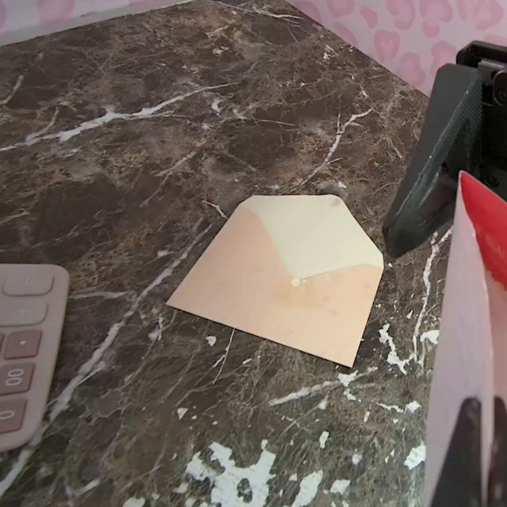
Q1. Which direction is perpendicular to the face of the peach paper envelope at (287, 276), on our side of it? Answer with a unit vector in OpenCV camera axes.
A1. (0.10, -0.55, -0.83)

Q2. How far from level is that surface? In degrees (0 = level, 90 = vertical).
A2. 1°

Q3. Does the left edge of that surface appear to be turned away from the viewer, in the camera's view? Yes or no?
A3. no

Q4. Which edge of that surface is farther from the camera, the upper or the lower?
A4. the upper edge

